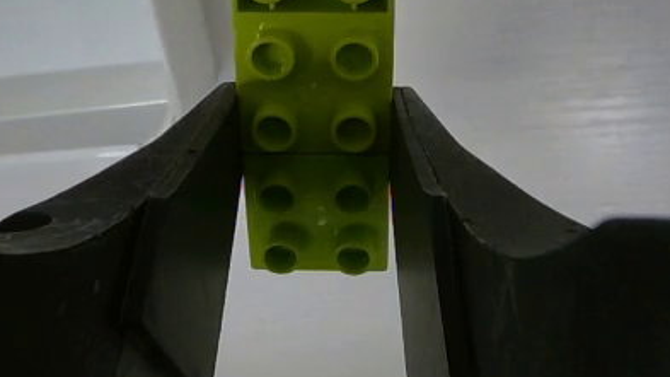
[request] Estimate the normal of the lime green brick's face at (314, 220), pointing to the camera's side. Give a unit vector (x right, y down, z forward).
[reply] [0.00, 0.52, -0.85]
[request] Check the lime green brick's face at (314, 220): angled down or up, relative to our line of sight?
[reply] Down
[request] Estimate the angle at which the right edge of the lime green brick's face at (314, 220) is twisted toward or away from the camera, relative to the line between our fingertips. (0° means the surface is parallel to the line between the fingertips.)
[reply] 1 degree away
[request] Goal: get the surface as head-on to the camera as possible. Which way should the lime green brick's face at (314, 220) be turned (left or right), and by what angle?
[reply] Turn it 1 degree right
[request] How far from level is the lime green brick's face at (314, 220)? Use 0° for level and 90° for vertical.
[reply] 7 degrees
